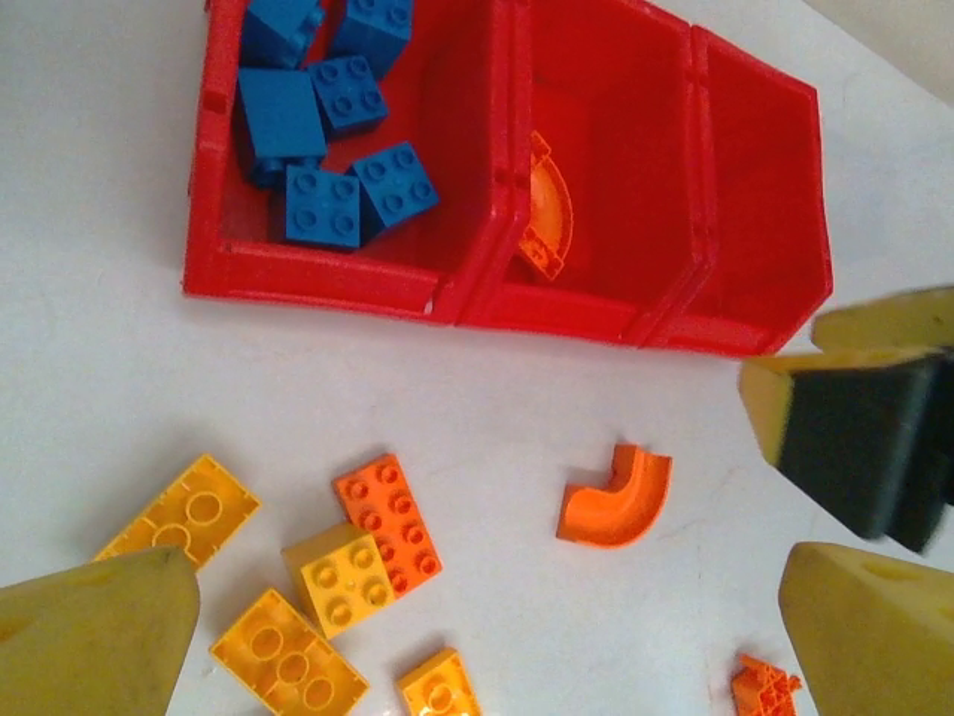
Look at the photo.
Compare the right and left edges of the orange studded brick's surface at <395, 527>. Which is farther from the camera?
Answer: Right.
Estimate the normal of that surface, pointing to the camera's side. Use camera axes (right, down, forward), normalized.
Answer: (0.49, -0.12, -0.86)
